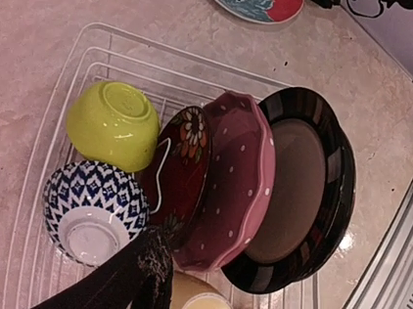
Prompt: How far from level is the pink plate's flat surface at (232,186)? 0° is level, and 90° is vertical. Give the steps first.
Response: Normal (right, down, forward): (-0.78, -0.28, -0.56)
Up: (0.25, -0.30, -0.92)
Result: 66°.

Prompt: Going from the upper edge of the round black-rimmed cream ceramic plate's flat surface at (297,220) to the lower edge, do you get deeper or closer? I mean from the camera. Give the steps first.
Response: Normal (right, down, forward): (-0.85, -0.38, -0.36)
Result: Closer.

